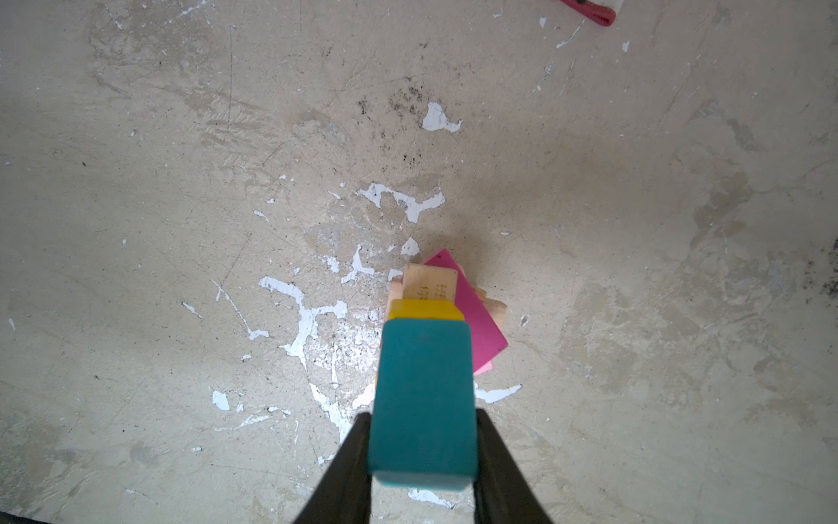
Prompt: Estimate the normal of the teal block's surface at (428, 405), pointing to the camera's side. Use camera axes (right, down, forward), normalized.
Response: x=0.00, y=-0.61, z=-0.79

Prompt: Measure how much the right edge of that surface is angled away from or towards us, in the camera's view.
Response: away by 2 deg

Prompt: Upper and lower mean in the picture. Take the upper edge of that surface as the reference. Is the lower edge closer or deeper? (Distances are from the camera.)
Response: closer

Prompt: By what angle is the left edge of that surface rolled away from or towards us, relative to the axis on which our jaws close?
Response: 0 deg

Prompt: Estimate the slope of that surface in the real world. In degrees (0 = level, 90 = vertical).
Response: 42 deg

